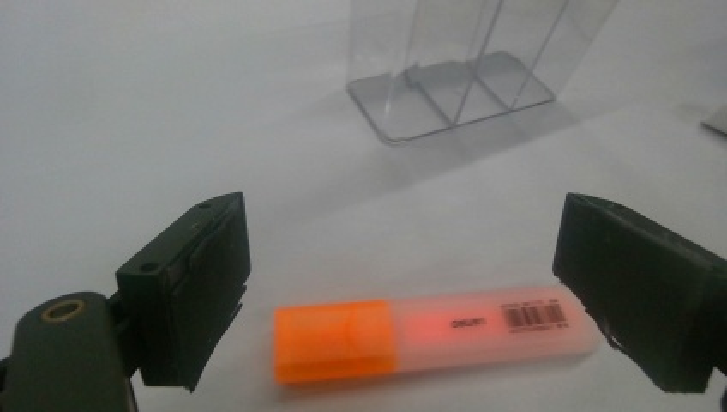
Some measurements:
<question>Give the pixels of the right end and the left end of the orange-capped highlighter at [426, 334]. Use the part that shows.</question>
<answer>[592, 316] and [275, 349]</answer>
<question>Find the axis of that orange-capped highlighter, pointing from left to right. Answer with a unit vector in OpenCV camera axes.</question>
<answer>(0.99, -0.04, 0.15)</answer>
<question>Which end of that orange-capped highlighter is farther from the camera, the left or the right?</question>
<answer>right</answer>
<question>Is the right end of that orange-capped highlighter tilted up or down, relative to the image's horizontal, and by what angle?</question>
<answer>up by 6 deg</answer>
